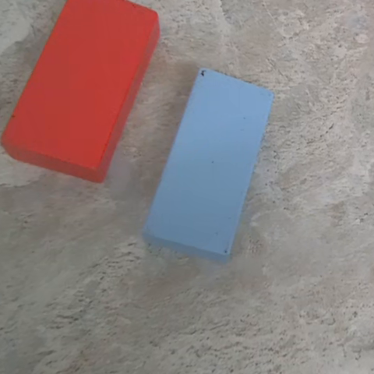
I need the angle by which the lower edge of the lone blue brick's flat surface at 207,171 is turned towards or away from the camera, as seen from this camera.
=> Towards by 18°
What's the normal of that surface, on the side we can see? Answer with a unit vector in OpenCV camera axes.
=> [-0.03, -0.28, -0.96]
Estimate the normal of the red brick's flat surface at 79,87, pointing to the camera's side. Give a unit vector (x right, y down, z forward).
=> [-0.01, -0.26, -0.96]
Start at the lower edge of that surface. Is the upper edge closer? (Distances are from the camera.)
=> No
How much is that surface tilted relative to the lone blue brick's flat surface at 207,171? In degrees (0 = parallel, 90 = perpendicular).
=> 2°
